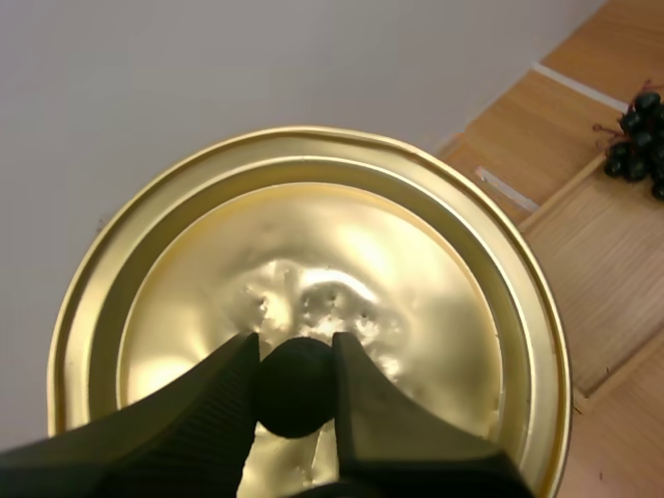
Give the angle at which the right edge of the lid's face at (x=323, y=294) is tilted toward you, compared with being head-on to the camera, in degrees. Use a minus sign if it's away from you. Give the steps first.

Normal (right, down, forward): [-0.06, -0.11, -0.99]
Result: 4

